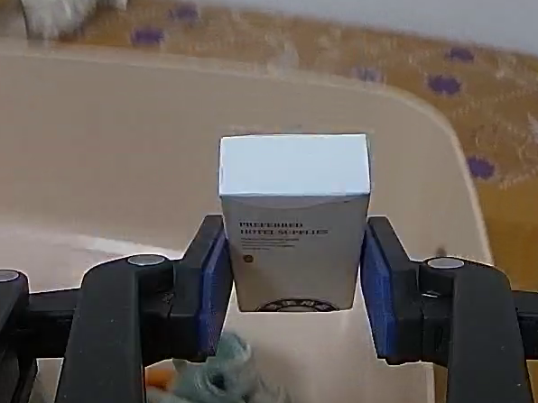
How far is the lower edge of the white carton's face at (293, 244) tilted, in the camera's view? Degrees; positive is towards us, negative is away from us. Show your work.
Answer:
Normal (right, down, forward): [0.00, 0.75, -0.66]
Result: -52
